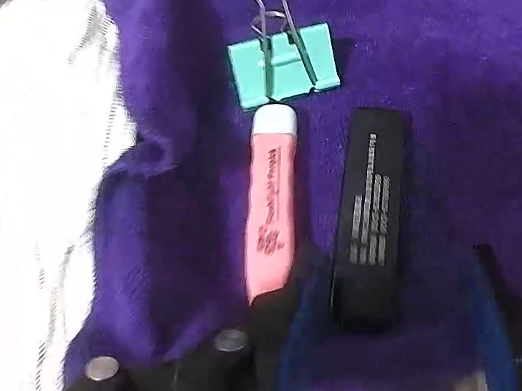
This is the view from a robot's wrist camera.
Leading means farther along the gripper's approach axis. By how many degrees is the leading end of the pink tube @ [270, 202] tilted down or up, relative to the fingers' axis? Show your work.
Ends: upper [273, 103]; lower [272, 301]
Axis, lower to upper (right, down, forward): (0.02, -0.92, 0.40)
Fingers: (0.28, -0.37, 0.89)
Result: up by 45 degrees
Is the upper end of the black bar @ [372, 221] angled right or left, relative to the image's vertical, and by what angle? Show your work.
Ends: upper [383, 108]; lower [362, 334]
Result: right by 5 degrees
